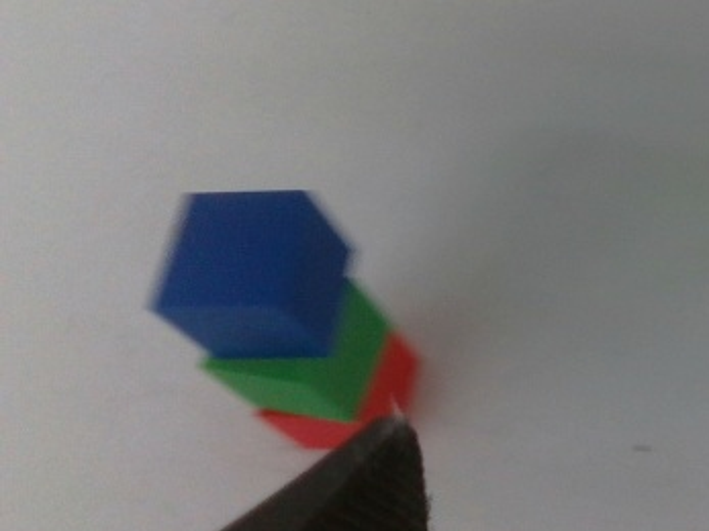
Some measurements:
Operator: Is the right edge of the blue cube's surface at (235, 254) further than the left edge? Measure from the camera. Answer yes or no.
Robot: No
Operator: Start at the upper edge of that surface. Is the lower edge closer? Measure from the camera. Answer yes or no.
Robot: Yes
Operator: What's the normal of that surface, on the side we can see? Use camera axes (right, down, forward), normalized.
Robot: (-0.37, -0.45, -0.81)
